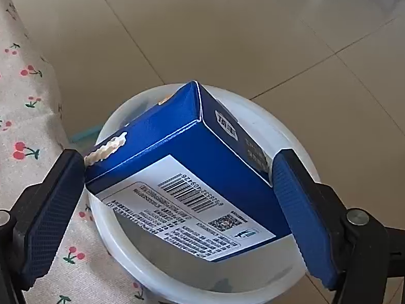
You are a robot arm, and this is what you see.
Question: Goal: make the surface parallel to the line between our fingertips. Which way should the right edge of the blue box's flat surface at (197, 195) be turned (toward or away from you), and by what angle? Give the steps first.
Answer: Normal (right, down, forward): (0.03, 0.71, -0.71)
Line between the fingertips: (1.00, -0.01, 0.08)
Result: turn it away from me by 2°

